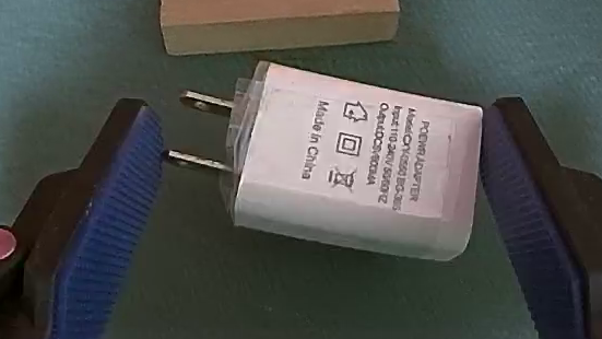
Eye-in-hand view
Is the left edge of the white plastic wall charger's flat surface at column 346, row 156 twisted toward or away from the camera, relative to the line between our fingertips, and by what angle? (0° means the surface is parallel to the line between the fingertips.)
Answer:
toward by 4°
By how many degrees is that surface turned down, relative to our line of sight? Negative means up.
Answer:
-17
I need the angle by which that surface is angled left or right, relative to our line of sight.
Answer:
right by 7°
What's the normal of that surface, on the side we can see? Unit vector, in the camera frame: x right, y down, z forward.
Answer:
(0.05, -0.27, -0.96)
